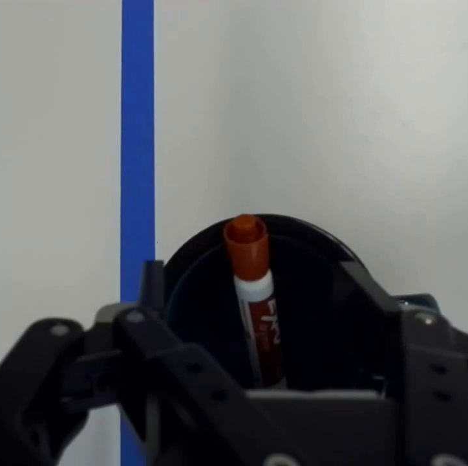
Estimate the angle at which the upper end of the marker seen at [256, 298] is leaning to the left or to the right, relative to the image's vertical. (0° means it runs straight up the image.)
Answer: 10° to the left
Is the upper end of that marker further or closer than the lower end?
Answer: Closer
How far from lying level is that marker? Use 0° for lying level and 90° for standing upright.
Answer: 42°
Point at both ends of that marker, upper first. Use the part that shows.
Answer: [241, 214] and [271, 387]
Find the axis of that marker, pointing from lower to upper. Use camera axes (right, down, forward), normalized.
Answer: (-0.15, -0.82, -0.55)
